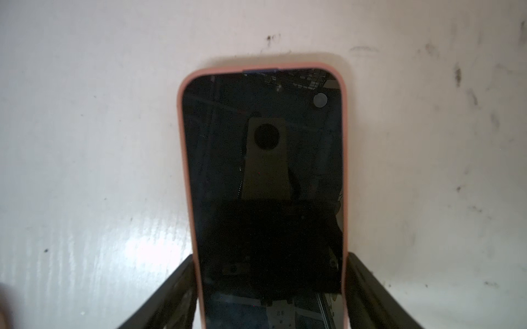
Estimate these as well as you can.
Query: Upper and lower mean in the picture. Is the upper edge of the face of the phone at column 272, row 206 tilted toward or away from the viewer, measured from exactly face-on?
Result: toward
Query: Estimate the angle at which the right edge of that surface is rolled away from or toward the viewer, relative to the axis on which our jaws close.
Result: away by 1°
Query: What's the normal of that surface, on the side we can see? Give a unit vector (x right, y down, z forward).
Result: [-0.01, 0.10, -0.99]
